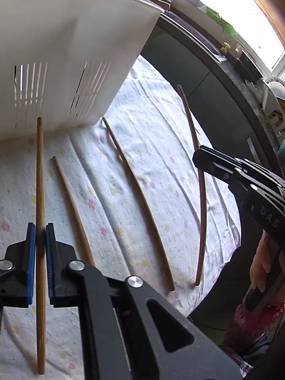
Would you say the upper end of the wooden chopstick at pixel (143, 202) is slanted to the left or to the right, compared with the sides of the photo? left
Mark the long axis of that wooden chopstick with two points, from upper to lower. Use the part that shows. (100, 118) and (171, 291)
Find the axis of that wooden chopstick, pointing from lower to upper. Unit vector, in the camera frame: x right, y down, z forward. (-0.43, -0.90, 0.03)
